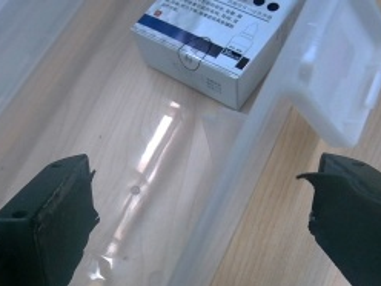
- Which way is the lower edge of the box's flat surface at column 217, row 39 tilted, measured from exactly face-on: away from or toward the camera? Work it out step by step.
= Normal (right, down, forward): (-0.16, -0.43, -0.89)
Result: toward
